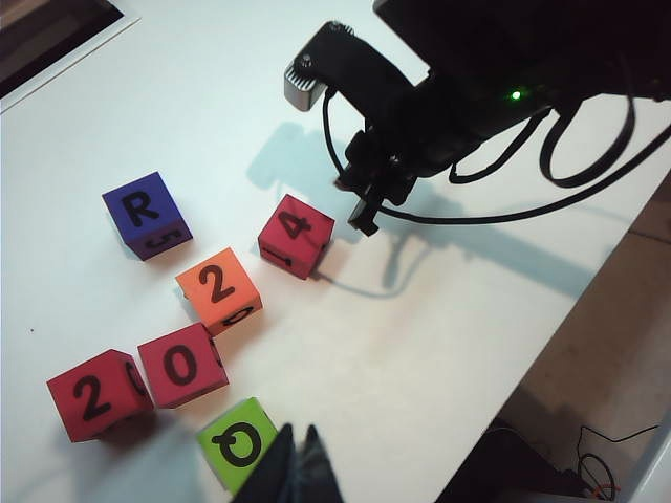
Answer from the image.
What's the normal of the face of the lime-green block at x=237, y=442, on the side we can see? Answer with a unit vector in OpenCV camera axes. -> (0.10, -0.32, -0.94)
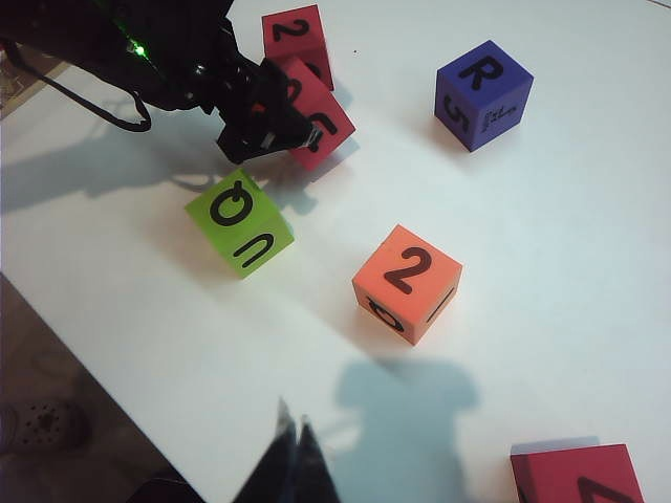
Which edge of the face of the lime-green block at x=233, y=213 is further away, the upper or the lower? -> the upper edge
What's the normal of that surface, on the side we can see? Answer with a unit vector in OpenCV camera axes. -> (-0.14, -0.41, -0.90)
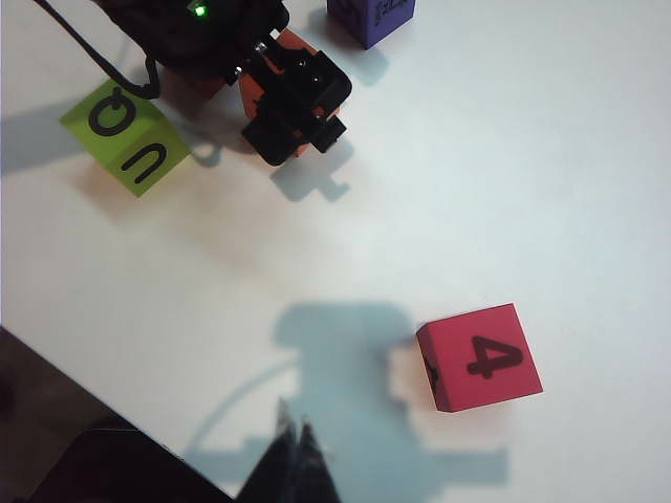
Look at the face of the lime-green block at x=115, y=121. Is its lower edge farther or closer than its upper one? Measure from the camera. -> closer
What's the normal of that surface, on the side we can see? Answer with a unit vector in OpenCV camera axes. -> (-0.02, -0.29, -0.96)
